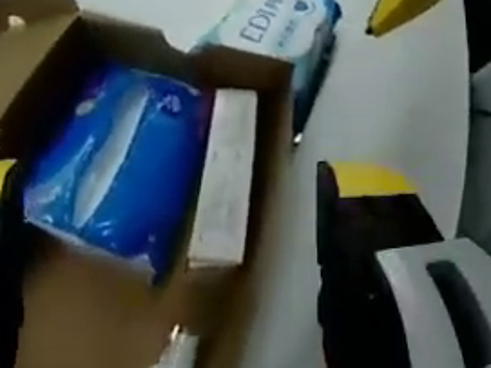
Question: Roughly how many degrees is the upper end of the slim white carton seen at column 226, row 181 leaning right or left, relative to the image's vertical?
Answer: 7° right

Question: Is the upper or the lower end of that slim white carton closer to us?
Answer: lower

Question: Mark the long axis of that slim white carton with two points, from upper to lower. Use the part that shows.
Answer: column 235, row 89 and column 213, row 272

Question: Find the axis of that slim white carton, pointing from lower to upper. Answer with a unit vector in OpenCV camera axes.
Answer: [0.05, -0.90, 0.44]

